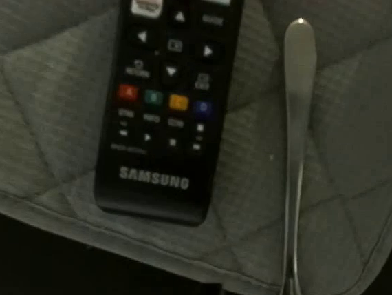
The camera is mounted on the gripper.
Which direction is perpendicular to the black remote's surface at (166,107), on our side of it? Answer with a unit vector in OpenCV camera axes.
[0.01, -0.02, -1.00]
